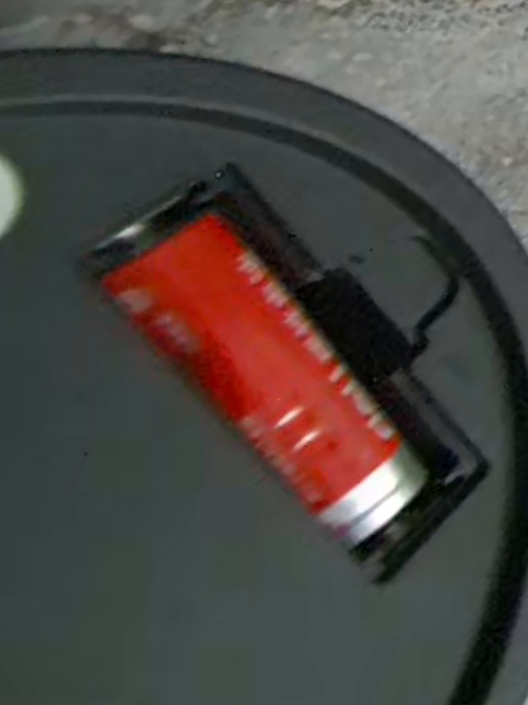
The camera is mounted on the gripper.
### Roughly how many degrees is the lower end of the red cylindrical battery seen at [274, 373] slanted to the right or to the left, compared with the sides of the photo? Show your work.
Ends: lower [390, 524]; upper [153, 216]
Result: 38 degrees right

